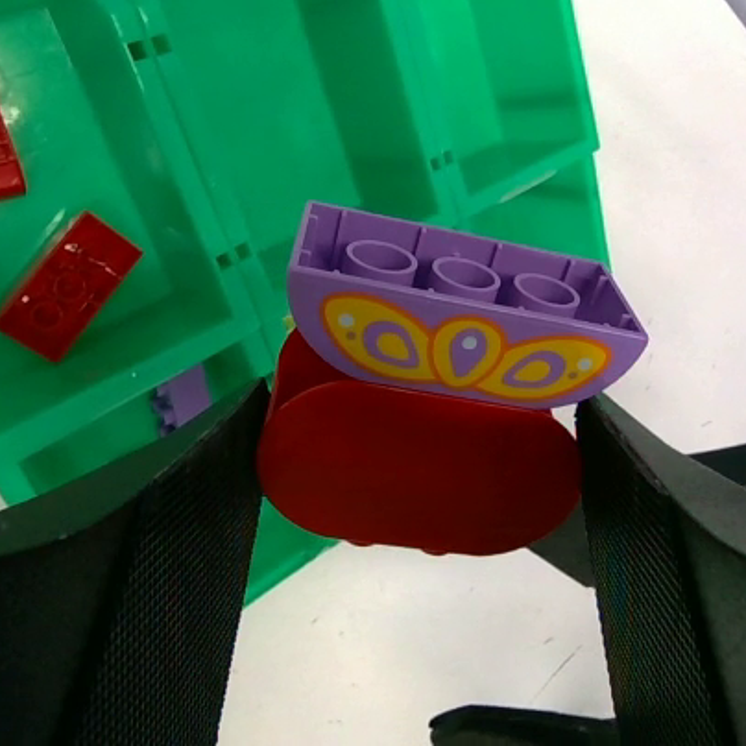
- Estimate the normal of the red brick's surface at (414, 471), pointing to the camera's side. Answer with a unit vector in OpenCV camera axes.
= [-0.02, 0.50, -0.87]
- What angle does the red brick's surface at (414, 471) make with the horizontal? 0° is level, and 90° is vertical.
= 36°.
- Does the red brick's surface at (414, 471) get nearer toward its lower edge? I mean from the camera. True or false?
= False.
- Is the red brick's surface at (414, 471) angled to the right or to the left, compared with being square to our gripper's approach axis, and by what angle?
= To the right by 6°.
